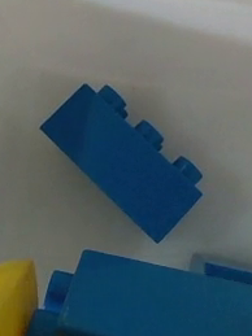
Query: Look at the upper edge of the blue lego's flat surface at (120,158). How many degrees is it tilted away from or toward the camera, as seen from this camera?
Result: away from the camera by 6 deg
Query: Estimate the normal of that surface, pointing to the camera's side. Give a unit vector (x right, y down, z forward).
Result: x=-0.04, y=-0.09, z=-1.00
